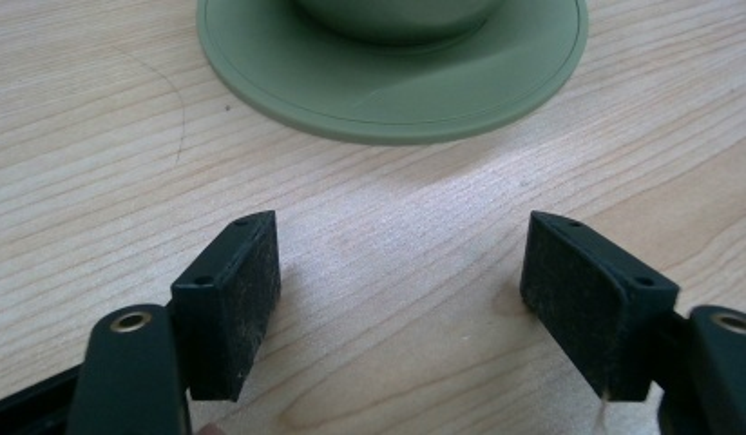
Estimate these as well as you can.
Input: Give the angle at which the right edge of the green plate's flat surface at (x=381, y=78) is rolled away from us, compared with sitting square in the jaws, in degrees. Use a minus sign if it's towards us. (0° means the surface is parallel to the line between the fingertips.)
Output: 0
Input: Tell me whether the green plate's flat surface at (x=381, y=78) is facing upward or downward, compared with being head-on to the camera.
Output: up
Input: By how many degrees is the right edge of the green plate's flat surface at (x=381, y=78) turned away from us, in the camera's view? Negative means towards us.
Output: 3
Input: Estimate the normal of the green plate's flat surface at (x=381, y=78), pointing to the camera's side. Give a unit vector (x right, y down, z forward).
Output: [0.02, -0.47, -0.88]
